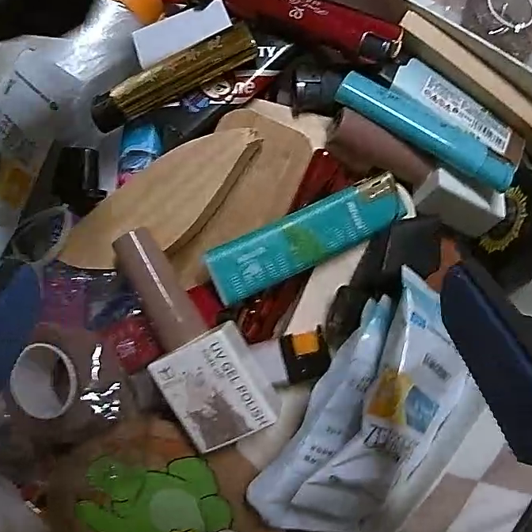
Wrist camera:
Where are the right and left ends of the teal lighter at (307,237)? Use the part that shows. (399,189) and (212,282)
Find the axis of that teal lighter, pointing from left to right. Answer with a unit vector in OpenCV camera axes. (0.89, -0.43, 0.15)
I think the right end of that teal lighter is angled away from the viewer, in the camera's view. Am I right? yep
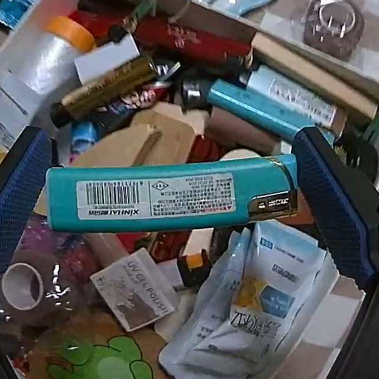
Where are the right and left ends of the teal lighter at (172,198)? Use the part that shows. (298,183) and (46,201)
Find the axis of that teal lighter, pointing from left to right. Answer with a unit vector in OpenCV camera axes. (0.99, -0.08, 0.09)
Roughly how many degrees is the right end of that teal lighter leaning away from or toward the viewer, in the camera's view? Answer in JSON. {"direction": "away", "degrees": 3}
